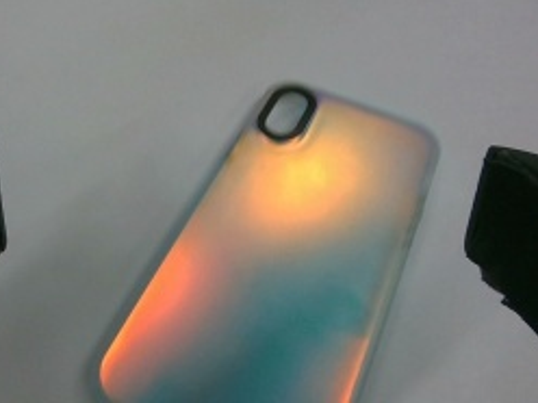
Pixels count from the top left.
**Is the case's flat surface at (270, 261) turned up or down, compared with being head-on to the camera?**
up

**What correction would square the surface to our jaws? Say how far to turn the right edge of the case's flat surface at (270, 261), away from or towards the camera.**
turn it 1 degree away from the camera

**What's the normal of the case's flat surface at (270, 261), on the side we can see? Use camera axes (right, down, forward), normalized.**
x=0.12, y=-0.46, z=-0.88

